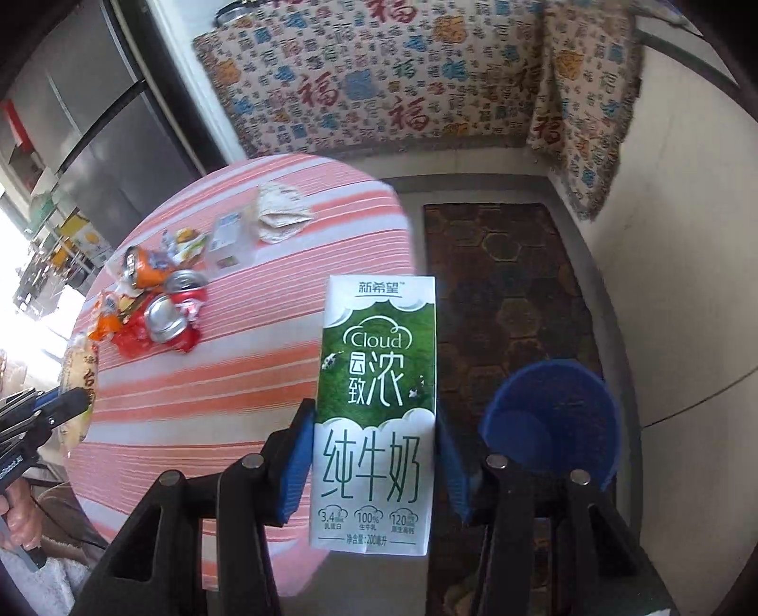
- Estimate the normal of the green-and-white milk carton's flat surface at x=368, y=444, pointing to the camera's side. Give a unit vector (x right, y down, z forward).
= (-0.03, -0.33, -0.94)
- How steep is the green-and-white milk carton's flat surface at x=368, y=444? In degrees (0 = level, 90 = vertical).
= 14°.
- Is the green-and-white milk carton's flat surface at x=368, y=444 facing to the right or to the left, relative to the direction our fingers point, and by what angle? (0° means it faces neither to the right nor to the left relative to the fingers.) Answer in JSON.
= {"direction": "left", "degrees": 4}
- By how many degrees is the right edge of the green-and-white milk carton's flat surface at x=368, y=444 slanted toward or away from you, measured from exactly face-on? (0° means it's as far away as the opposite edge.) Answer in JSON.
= {"direction": "toward", "degrees": 4}
